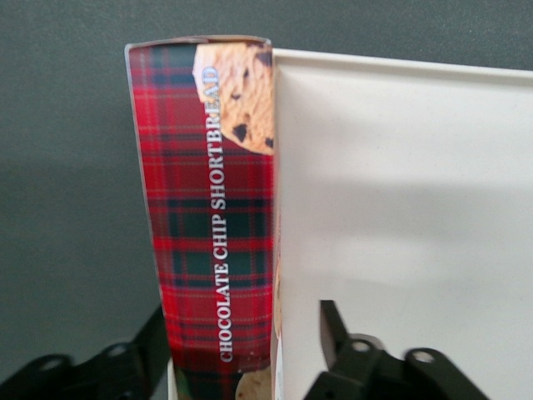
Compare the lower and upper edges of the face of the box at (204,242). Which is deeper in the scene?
lower

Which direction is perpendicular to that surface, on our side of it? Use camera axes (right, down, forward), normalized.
(-0.04, 0.23, -0.97)

